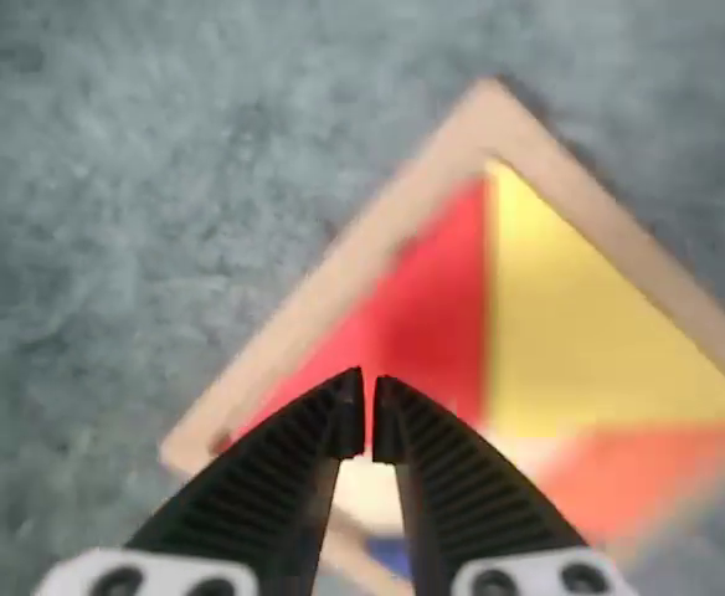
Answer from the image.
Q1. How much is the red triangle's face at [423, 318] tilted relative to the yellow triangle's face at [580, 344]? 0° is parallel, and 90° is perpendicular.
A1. 1°

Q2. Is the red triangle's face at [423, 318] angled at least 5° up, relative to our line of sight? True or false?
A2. False

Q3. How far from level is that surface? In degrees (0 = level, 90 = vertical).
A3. 2°

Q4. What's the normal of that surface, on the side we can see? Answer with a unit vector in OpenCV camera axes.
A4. [-0.07, 0.38, -0.92]

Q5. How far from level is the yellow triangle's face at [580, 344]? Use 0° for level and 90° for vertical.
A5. 3°

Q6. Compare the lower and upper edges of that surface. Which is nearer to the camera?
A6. Upper

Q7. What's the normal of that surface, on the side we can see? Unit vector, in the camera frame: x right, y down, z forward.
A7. [-0.09, 0.39, -0.92]

